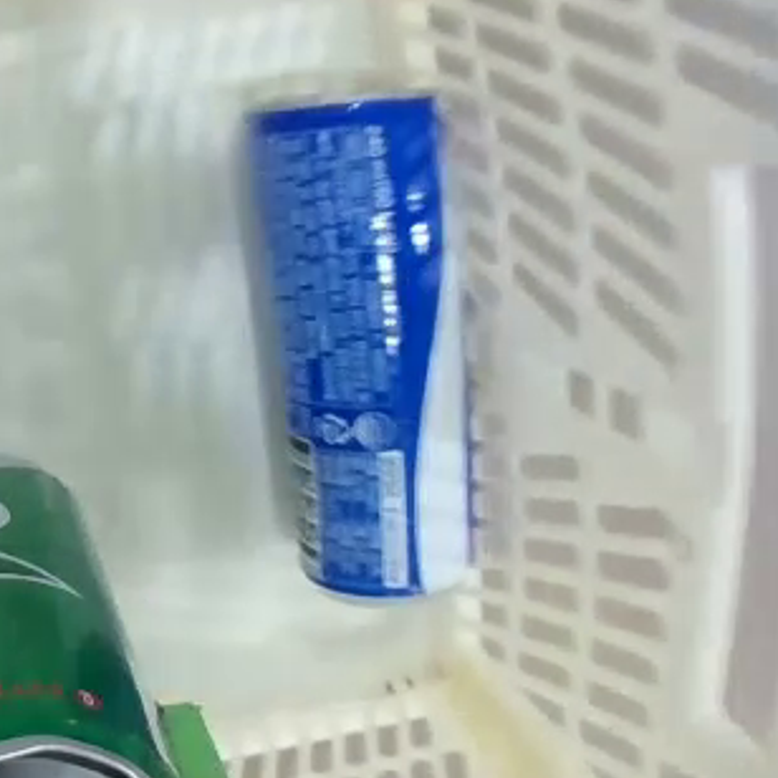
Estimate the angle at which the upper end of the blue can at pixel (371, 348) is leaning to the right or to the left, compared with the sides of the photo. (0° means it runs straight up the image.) left by 5 deg
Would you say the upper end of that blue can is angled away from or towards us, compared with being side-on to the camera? towards
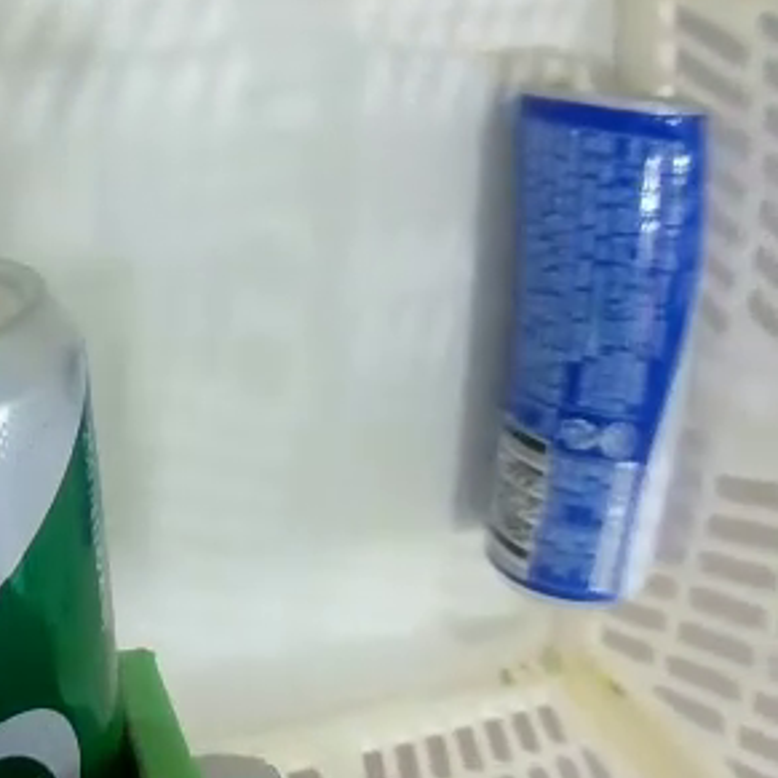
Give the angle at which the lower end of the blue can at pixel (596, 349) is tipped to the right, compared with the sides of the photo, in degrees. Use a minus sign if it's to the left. -7
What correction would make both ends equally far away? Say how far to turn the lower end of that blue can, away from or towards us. turn it towards us by 16 deg
